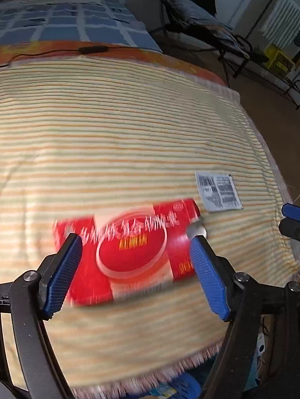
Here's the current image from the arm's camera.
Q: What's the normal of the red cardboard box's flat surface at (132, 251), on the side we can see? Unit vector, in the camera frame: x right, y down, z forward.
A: (0.33, -0.36, -0.87)
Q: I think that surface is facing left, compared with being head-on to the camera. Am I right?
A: No.
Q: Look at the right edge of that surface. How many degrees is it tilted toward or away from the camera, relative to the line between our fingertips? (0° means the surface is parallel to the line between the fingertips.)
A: Away from the camera by 14°.
